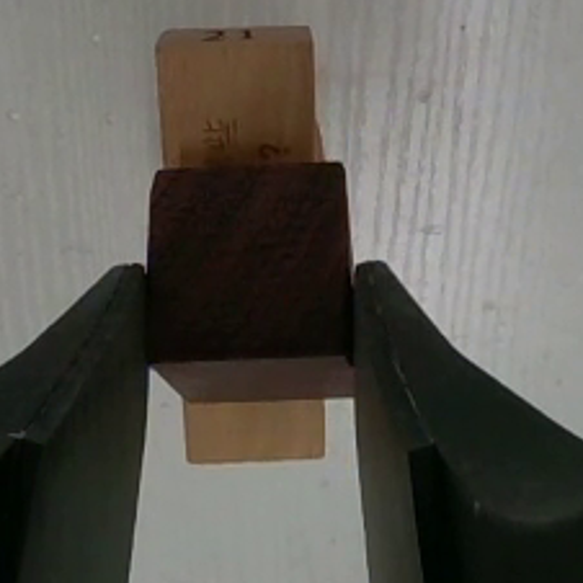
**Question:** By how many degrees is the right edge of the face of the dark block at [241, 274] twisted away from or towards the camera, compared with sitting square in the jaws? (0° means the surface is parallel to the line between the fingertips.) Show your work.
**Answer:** Normal (right, down, forward): x=-0.04, y=-0.16, z=-0.99
Line between the fingertips: x=1.00, y=-0.01, z=-0.01
Result: 2° towards the camera

